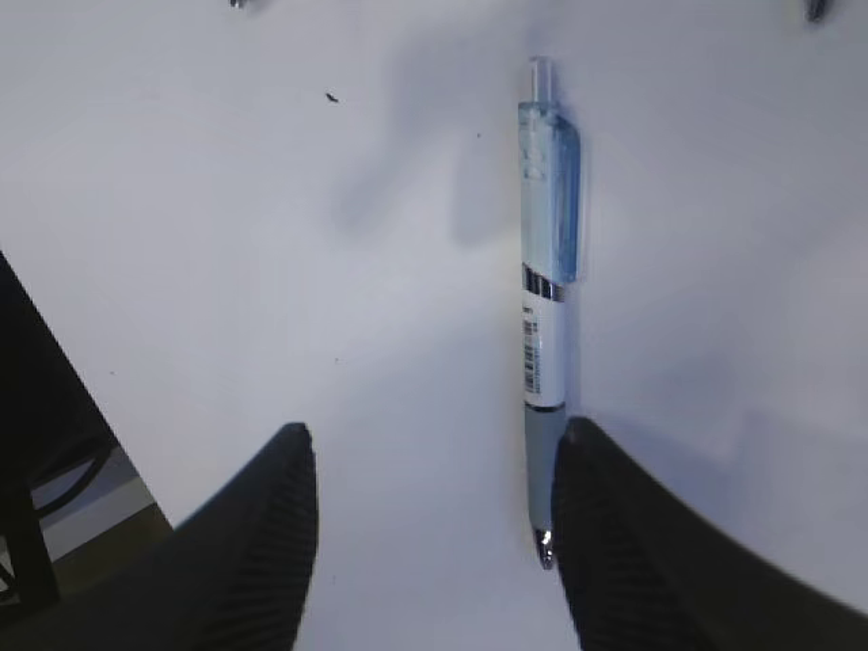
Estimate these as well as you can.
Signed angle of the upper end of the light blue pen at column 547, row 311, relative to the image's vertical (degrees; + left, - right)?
-2

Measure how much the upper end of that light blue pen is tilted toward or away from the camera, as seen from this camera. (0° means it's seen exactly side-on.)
18 degrees toward

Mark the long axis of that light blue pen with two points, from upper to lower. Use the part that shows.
column 555, row 56 and column 540, row 568

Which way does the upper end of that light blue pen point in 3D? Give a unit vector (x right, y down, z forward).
(-0.01, -0.96, -0.29)

